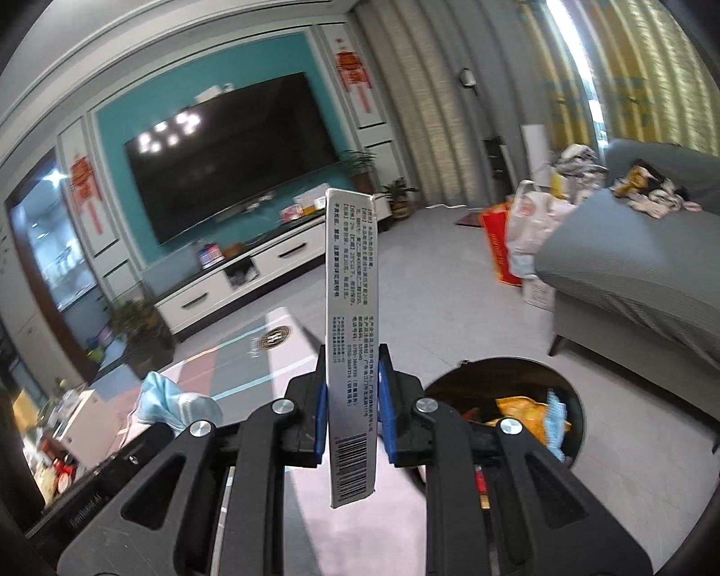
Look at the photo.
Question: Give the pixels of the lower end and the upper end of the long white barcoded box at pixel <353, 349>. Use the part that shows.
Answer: <354, 507> and <353, 188>

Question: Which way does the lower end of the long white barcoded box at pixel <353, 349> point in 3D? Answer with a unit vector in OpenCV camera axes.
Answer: [0.00, 1.00, -0.06]

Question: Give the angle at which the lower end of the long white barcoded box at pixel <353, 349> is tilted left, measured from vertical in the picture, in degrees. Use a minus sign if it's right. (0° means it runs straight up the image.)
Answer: 0

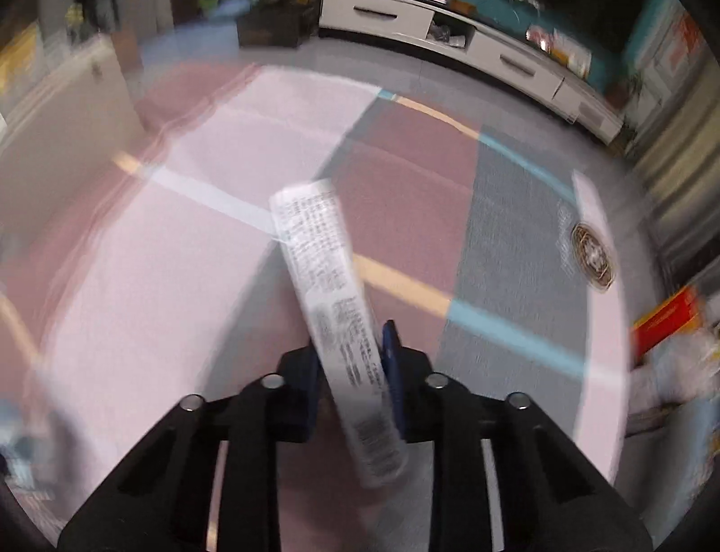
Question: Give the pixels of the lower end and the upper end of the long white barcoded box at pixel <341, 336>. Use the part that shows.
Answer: <389, 482> and <300, 184>

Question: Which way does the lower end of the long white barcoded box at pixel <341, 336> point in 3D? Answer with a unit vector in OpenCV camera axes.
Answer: [0.27, 0.96, 0.02]

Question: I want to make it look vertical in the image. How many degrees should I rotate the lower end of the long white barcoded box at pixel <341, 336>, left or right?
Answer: turn it 17° left

